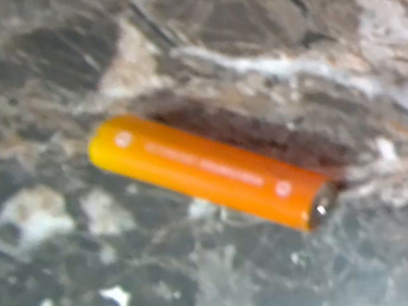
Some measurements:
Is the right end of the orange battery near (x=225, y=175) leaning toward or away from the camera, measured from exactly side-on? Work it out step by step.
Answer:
Ends: right (x=330, y=209); left (x=95, y=133)
Axis, left to right (right, down, forward): (0.76, 0.33, -0.56)
Result: Toward
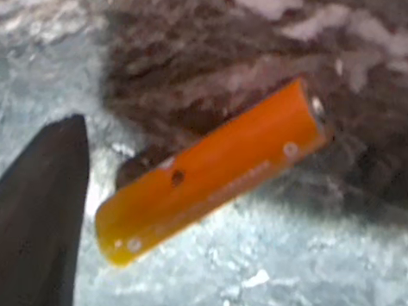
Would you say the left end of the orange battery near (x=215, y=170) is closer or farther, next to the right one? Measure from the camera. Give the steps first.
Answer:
Ends: left (x=98, y=243); right (x=320, y=104)
Axis, right to left (right, down, forward): (-0.81, 0.42, 0.40)
Result: Farther
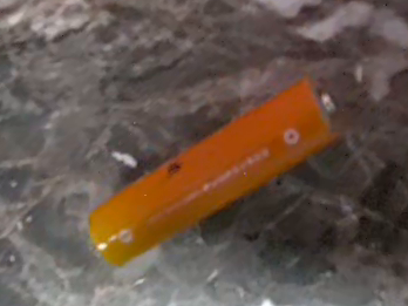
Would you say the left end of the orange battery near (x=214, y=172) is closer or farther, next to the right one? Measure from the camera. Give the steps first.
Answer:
Ends: left (x=95, y=246); right (x=328, y=102)
Axis, right to left (right, down, forward): (-0.80, 0.47, 0.38)
Result: Farther
